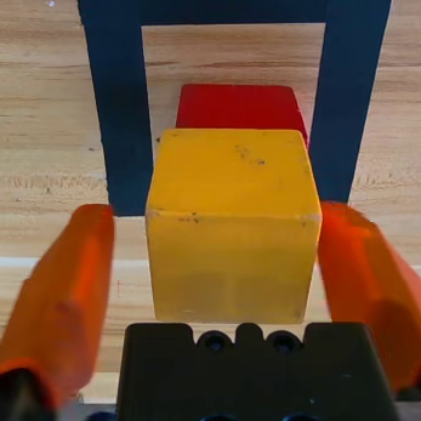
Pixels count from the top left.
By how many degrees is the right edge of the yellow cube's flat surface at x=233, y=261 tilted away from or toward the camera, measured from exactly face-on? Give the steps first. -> Normal (right, down, forward): [-0.01, 0.59, -0.80]
Result: 2 deg away from the camera
